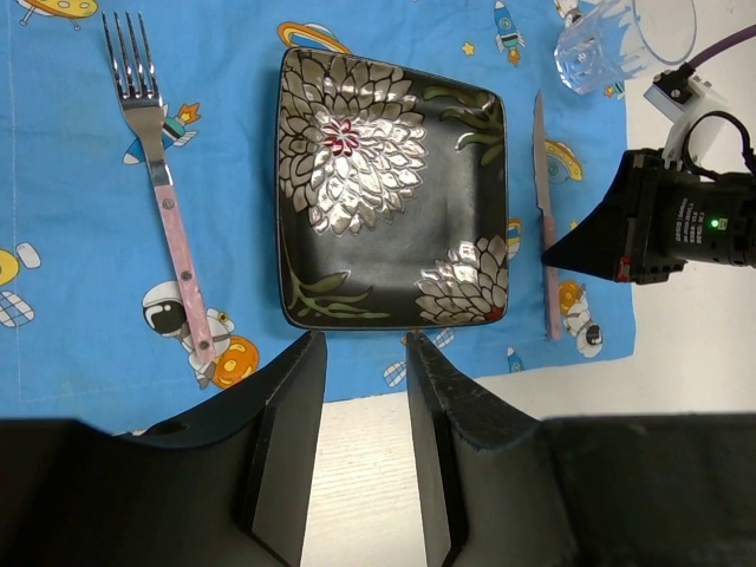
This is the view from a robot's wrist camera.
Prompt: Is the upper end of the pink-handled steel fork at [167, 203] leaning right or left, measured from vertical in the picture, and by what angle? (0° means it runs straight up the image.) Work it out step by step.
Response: Ends: upper [117, 13]; lower [209, 362]
Result: left by 15°

